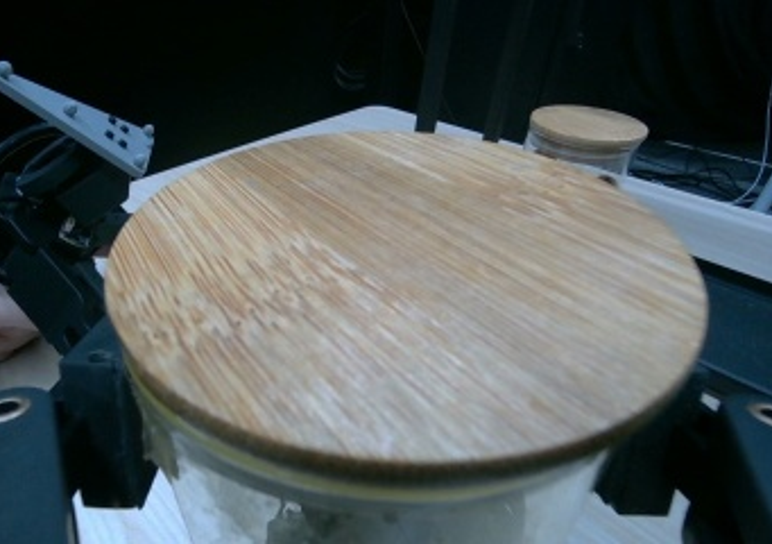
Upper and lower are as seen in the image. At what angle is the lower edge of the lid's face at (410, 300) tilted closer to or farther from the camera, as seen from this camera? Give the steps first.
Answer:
Normal (right, down, forward): x=0.08, y=-0.79, z=-0.61
Result: Closer to the camera by 49 degrees.
